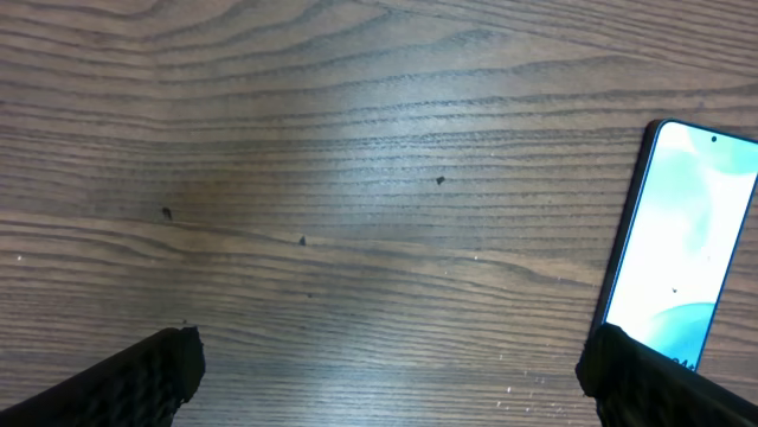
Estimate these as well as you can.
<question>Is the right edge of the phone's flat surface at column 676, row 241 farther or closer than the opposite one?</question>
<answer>farther</answer>
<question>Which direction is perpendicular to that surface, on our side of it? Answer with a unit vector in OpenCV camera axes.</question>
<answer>x=0.11, y=0.14, z=-0.98</answer>
